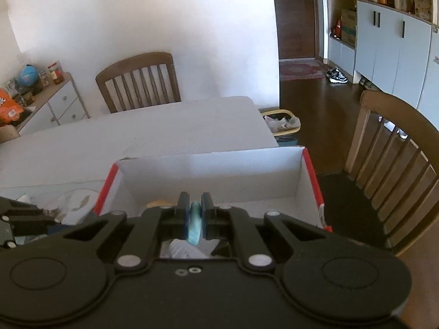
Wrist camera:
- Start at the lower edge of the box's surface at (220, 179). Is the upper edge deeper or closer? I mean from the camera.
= Closer
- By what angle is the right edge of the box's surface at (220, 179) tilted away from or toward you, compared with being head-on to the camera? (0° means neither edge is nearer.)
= Toward by 2 degrees
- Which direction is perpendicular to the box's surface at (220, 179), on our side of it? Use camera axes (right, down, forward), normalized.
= (-0.02, 0.67, -0.74)
